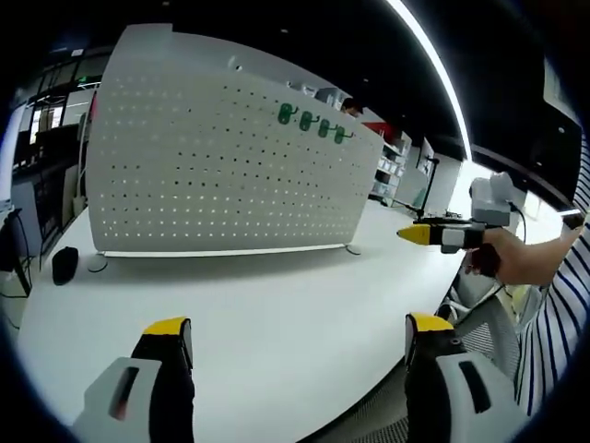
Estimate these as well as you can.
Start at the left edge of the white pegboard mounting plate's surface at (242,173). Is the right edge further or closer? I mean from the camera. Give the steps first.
Normal (right, down, forward): [0.51, 0.41, -0.76]
Result: further
